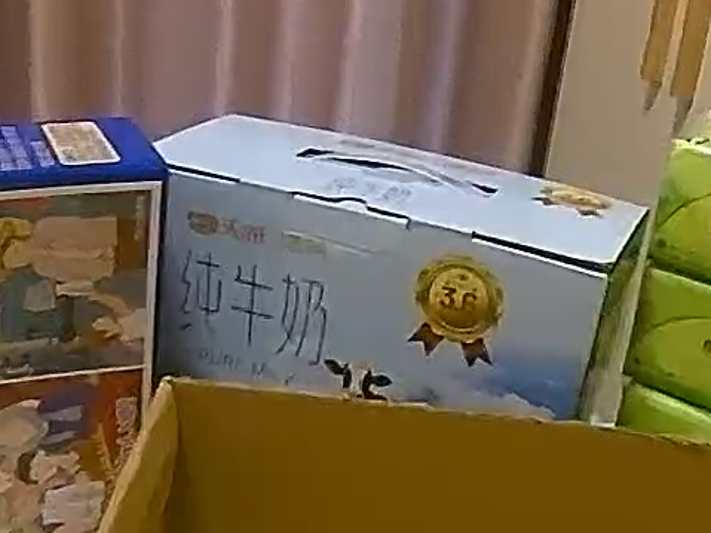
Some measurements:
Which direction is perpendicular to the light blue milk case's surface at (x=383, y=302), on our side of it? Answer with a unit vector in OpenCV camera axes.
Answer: x=-0.38, y=0.29, z=-0.88
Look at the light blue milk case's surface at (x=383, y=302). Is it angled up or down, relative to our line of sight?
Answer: down
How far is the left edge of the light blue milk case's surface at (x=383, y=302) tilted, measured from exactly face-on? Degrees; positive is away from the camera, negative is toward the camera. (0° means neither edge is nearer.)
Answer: 22
